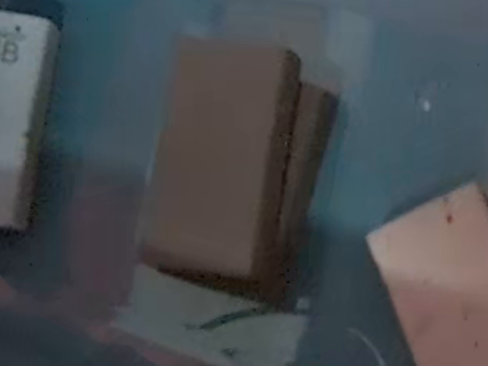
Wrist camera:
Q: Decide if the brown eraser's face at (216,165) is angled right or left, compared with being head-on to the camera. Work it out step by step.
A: Normal (right, down, forward): [-0.38, -0.22, -0.90]
Result: left
